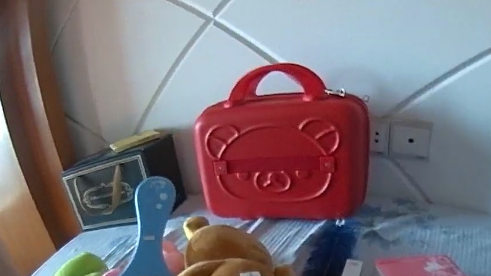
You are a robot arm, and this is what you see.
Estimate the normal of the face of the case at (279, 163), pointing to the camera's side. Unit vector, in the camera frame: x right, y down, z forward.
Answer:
[-0.34, 0.23, -0.91]
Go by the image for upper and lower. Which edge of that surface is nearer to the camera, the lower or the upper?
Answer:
the upper edge
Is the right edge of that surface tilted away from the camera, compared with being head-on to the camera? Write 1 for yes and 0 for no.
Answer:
0
